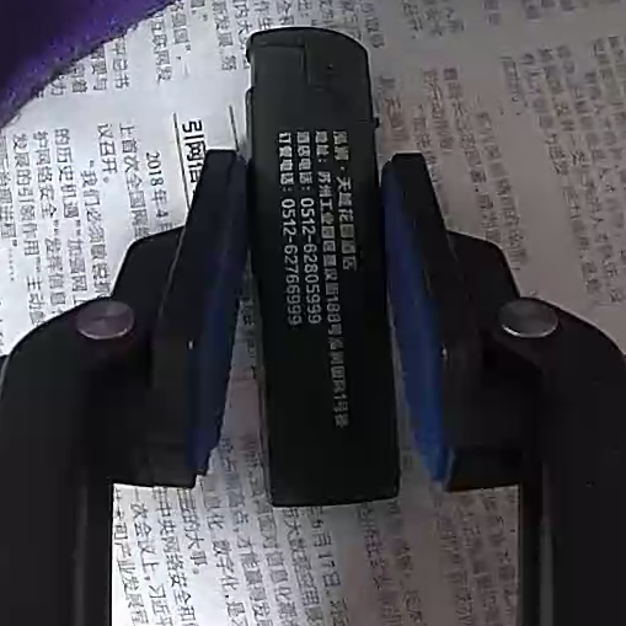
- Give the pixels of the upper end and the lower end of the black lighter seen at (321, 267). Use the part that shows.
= (304, 26) and (338, 505)
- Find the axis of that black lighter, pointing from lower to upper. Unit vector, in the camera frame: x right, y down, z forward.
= [-0.07, -1.00, 0.04]
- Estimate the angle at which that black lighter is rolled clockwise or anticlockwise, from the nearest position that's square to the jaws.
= 5° anticlockwise
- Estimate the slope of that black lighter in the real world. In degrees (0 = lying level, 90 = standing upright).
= 1°
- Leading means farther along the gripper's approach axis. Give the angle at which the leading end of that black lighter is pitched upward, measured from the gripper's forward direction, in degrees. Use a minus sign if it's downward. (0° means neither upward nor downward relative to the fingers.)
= 48
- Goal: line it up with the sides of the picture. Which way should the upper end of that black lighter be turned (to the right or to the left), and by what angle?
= turn it 4° right
